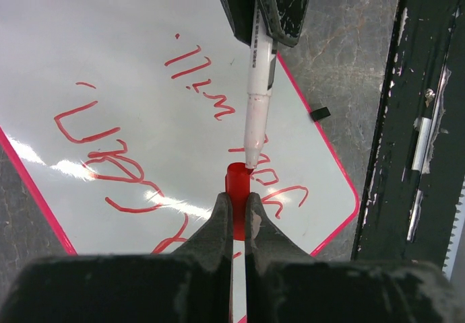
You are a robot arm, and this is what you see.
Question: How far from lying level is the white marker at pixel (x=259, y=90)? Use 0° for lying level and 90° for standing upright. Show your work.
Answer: Ends: upper (x=266, y=2); lower (x=252, y=168)
Axis, lower to upper (right, down, forward): x=0.07, y=-0.97, z=-0.23
Up: x=-0.17, y=0.11, z=-0.98
Result: 6°.

